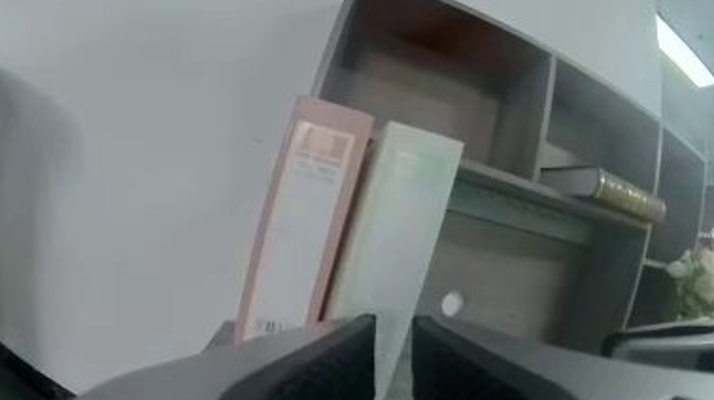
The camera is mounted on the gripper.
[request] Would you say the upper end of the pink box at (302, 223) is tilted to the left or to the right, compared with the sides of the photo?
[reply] Right
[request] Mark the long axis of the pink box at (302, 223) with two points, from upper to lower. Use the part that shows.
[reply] (338, 105) and (271, 349)
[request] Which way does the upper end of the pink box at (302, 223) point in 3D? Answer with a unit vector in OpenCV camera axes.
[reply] x=0.28, y=-0.96, z=-0.04
